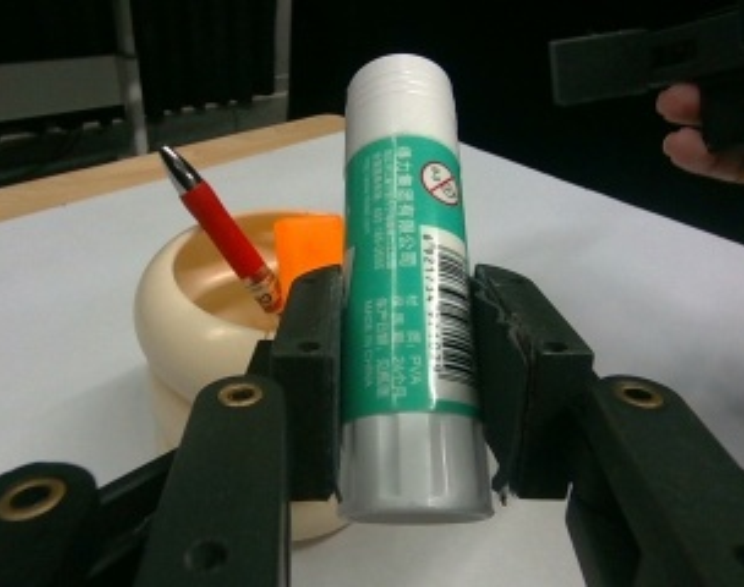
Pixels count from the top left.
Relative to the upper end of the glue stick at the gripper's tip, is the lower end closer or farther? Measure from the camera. closer
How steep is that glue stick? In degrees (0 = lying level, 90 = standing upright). 27 deg
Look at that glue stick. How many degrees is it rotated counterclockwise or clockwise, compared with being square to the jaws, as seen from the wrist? 0 deg
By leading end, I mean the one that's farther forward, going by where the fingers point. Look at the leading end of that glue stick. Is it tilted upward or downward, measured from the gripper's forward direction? up
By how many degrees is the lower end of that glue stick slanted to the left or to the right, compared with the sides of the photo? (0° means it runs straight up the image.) 2 deg right
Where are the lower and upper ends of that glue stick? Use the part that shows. (412, 521) and (394, 54)
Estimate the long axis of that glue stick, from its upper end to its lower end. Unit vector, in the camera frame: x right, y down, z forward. x=0.01, y=0.89, z=-0.45
